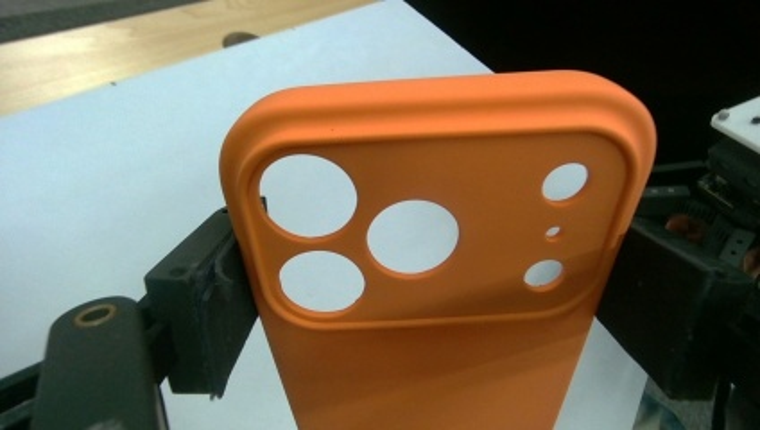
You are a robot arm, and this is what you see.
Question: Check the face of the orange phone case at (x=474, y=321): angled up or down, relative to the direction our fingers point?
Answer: Down

